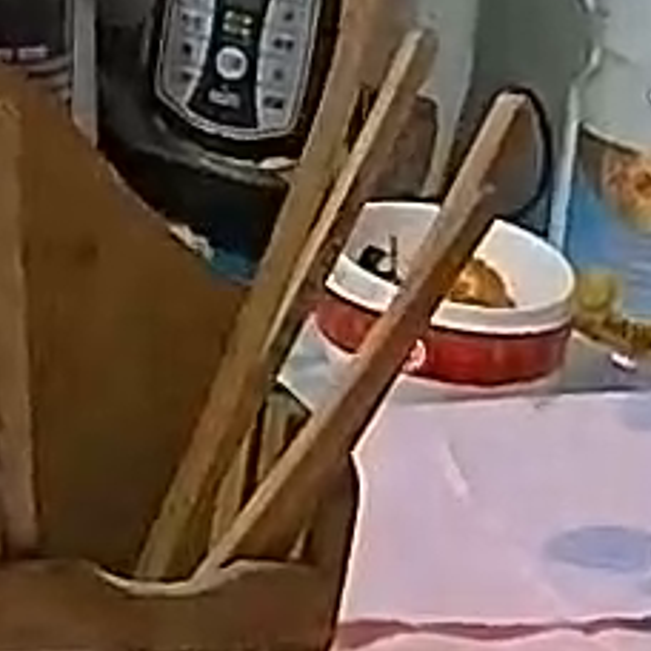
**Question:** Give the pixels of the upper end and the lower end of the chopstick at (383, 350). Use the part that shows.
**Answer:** (530, 102) and (222, 589)

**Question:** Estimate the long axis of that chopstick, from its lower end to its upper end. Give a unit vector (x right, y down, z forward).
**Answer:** (0.52, -0.78, -0.34)

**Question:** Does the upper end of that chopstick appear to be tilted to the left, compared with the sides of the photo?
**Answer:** no

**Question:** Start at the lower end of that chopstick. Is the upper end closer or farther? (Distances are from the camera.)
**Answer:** closer

